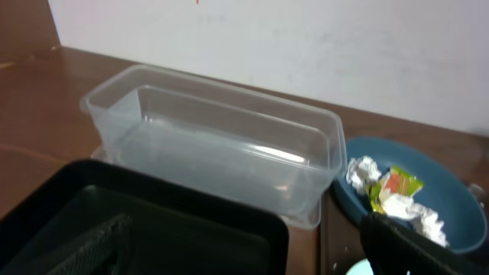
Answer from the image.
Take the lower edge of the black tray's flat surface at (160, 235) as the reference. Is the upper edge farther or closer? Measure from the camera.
Farther
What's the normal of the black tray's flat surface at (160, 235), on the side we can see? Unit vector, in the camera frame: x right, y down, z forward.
x=0.15, y=-0.77, z=-0.62
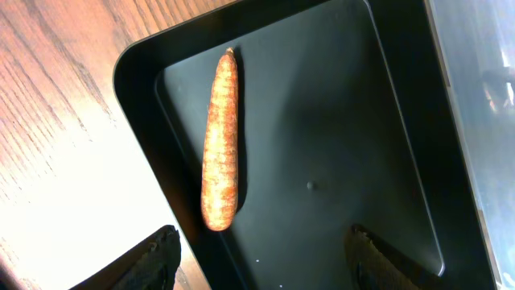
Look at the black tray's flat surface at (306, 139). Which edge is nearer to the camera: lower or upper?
Upper
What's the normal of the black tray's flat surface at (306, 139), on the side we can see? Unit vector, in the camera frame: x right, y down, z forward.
x=0.02, y=0.17, z=-0.99
